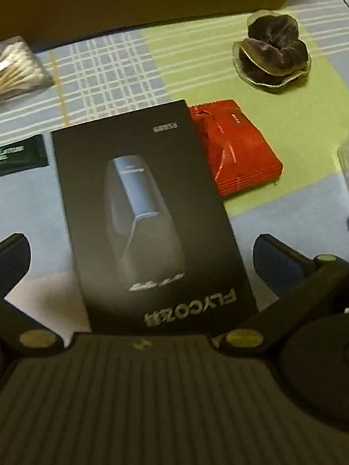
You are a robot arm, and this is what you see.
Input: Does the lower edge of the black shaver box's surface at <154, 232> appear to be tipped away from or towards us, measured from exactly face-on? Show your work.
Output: Normal (right, down, forward): [0.08, -0.22, -0.97]
Result: towards
